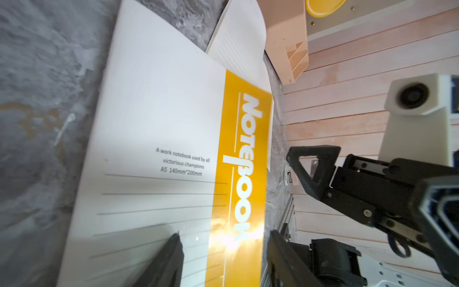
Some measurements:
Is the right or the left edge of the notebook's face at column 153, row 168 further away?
right
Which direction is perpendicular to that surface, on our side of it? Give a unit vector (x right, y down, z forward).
(0.72, -0.08, -0.69)
